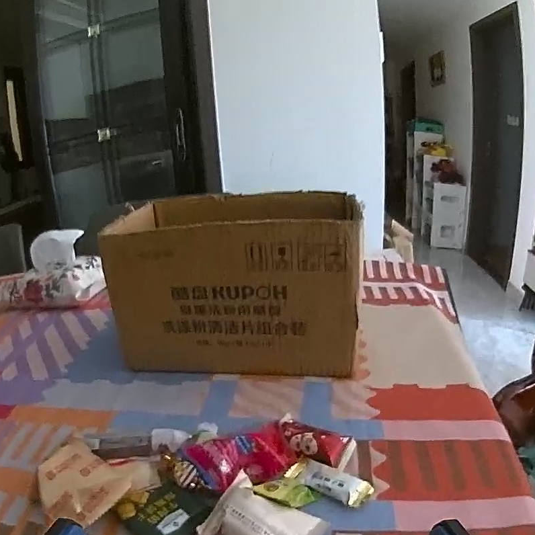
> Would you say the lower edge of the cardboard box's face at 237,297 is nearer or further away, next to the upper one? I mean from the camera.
further away
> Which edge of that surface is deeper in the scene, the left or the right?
left
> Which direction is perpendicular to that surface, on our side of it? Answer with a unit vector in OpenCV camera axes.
(-0.14, 0.36, -0.92)
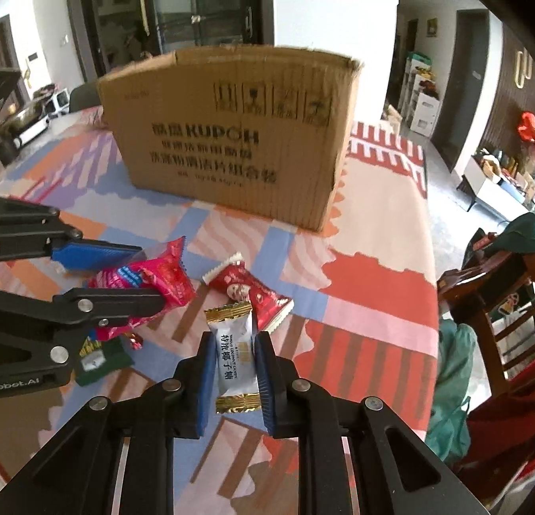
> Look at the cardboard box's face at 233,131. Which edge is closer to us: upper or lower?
upper
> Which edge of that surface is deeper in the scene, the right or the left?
left
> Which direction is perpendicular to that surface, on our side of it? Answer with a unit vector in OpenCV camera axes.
(-0.35, 0.76, -0.54)
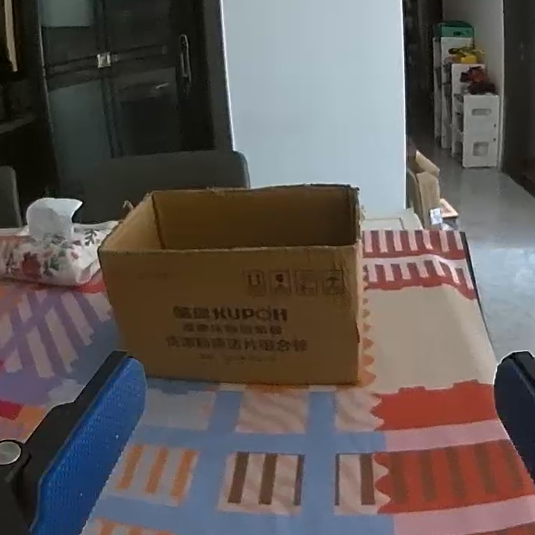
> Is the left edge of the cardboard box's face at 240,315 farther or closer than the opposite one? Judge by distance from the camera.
farther
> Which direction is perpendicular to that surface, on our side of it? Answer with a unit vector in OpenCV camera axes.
(-0.16, 0.51, -0.85)
